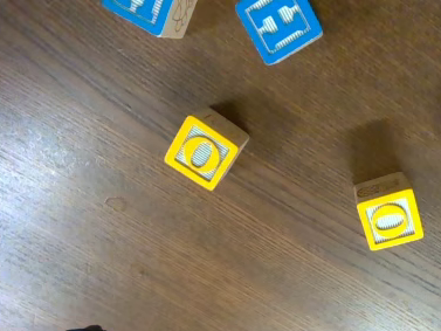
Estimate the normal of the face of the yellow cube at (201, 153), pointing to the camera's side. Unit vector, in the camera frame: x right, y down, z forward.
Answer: x=-0.26, y=0.26, z=-0.93
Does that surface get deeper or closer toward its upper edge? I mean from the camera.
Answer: Closer
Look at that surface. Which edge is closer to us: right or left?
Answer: Right
